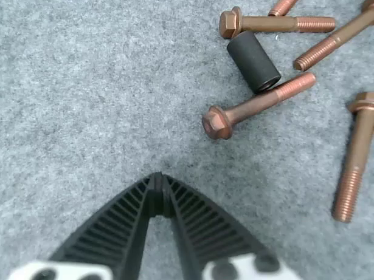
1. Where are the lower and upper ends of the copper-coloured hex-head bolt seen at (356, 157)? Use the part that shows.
(341, 221) and (371, 91)
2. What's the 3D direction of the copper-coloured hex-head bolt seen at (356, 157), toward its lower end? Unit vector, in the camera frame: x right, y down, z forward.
[-0.33, 0.93, -0.17]
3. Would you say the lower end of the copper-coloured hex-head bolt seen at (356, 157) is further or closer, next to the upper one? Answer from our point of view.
Closer.
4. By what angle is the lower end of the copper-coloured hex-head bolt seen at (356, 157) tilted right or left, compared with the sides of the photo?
Left by 13°.
